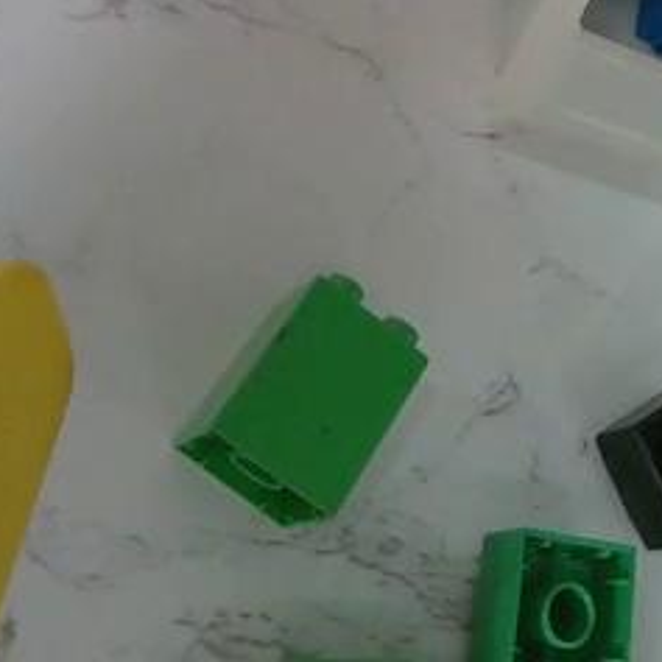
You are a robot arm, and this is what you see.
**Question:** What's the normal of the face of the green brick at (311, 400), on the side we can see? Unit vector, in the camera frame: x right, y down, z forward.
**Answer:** (0.33, -0.17, -0.93)

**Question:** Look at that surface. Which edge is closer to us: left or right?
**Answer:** the left edge

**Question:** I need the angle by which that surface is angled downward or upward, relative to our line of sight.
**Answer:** upward by 8 deg

